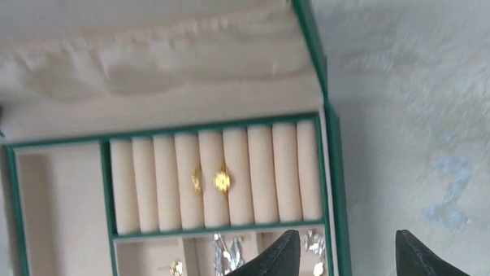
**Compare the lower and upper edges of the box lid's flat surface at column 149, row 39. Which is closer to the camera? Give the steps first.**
Normal (right, down, forward): [-0.05, 0.88, -0.48]
Result: the upper edge

